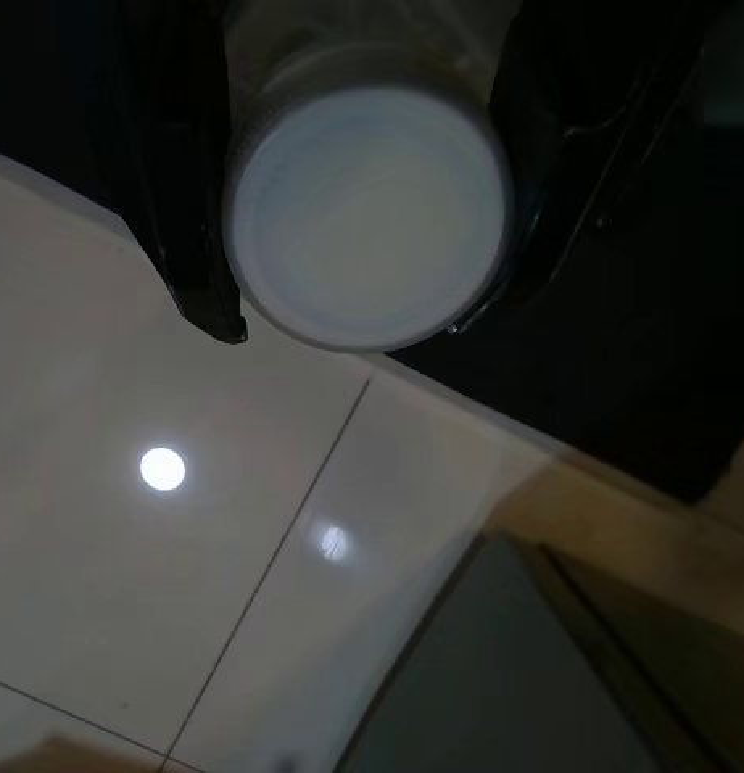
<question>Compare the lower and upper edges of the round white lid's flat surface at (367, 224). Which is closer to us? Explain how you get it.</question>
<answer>Normal (right, down, forward): (0.10, 0.58, -0.81)
Result: the upper edge</answer>
